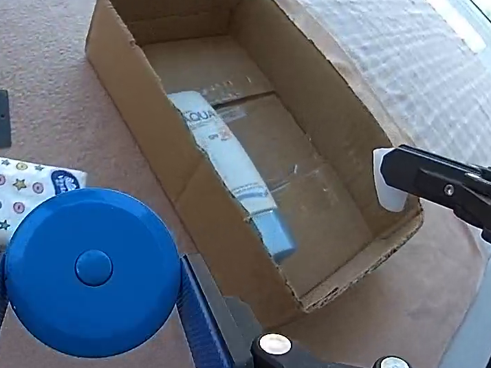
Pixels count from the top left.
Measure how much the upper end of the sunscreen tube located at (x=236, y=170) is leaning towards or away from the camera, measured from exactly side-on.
24° away
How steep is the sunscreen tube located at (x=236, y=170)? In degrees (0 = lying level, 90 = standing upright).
6°
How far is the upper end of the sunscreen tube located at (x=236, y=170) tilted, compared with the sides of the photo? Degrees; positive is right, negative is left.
-32
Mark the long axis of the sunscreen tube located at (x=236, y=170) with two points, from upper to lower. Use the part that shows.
(x=181, y=86) and (x=288, y=256)
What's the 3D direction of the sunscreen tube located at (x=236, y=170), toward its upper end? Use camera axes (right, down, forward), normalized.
(-0.51, -0.79, 0.35)
